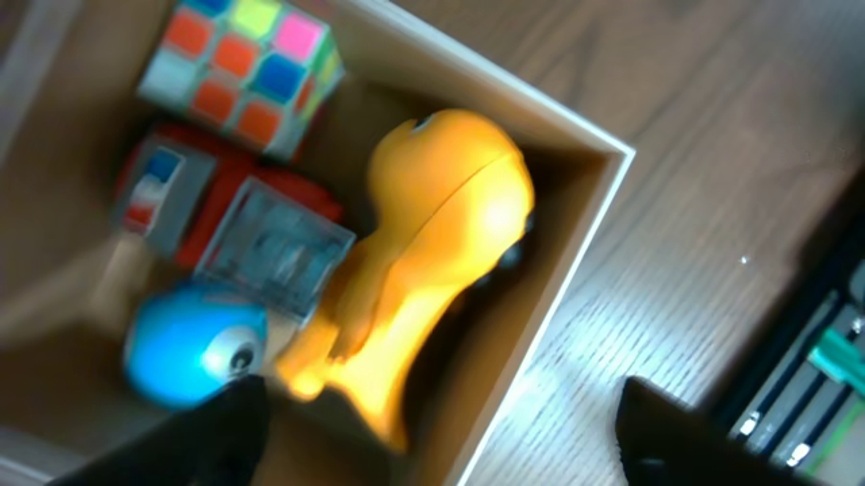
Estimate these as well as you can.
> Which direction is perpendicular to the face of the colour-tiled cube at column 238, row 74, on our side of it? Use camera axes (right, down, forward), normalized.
(0.09, 0.12, -0.99)
